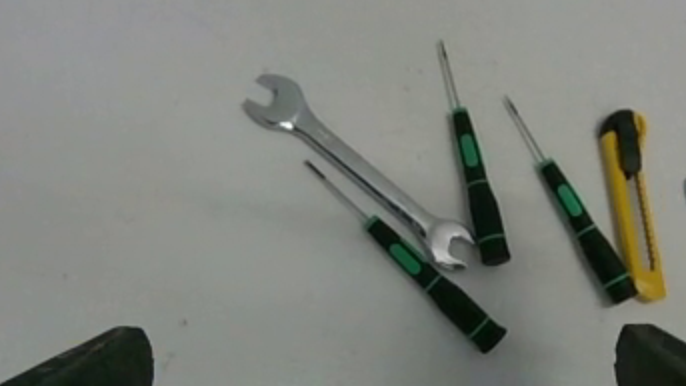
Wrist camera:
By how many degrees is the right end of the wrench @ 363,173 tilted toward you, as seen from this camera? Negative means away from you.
4
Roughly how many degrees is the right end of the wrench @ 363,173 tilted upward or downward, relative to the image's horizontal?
40 deg down
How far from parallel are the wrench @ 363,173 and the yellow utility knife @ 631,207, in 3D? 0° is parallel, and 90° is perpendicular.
45 deg
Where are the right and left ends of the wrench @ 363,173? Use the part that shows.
468,261 and 254,82
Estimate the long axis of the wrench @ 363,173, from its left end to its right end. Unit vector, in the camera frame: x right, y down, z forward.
[0.77, 0.64, -0.07]
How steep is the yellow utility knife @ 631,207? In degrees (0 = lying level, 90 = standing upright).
2 deg
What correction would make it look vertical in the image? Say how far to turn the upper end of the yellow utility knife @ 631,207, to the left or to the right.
turn it 11 deg right
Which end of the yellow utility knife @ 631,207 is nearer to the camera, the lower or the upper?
lower
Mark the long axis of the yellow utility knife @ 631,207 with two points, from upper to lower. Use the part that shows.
612,112 and 650,301
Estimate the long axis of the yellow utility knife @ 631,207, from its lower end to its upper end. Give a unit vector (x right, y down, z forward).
[-0.11, -0.95, 0.30]
